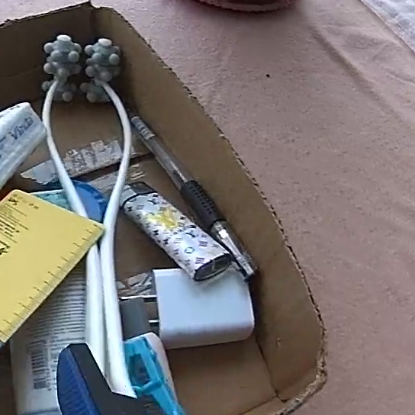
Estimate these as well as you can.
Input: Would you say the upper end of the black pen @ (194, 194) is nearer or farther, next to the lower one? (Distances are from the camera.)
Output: Farther.
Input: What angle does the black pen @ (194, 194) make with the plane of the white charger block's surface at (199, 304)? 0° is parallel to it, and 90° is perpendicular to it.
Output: 14°.
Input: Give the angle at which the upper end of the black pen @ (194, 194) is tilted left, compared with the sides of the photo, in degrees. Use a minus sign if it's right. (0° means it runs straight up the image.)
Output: 38
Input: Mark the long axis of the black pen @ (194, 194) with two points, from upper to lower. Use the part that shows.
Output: (129, 116) and (253, 277)
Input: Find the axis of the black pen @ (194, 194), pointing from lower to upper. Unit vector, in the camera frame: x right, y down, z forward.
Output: x=-0.51, y=-0.64, z=0.57
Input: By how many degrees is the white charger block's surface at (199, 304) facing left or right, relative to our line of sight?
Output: 11° right.
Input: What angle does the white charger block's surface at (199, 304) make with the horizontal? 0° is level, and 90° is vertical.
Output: 3°.
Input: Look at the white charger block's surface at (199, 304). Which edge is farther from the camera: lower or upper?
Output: Upper.
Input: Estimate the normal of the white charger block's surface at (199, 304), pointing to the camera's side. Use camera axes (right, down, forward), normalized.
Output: x=0.18, y=-0.51, z=-0.84
